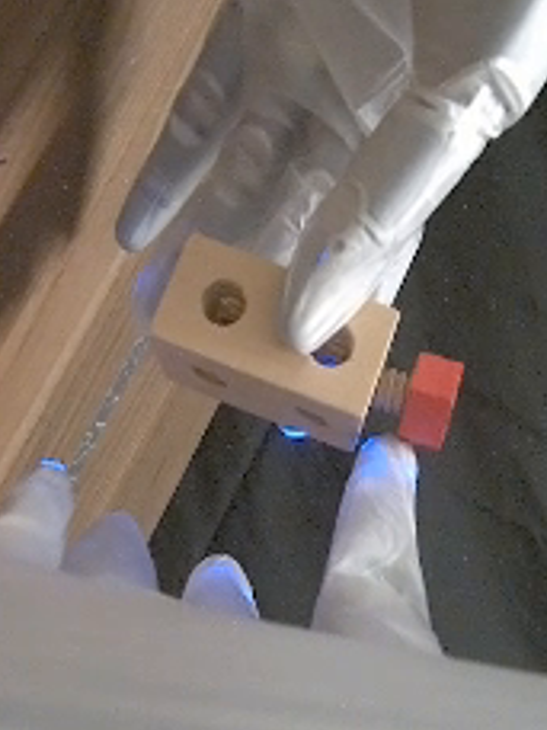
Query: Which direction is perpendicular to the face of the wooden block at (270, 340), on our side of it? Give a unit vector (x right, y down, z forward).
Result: [-0.03, -0.31, -0.95]
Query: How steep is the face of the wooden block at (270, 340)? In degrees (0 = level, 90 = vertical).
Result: 90 degrees
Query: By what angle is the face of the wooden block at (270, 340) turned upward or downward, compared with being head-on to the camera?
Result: 20 degrees up
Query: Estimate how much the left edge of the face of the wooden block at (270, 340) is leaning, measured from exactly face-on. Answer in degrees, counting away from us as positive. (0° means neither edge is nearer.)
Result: 2
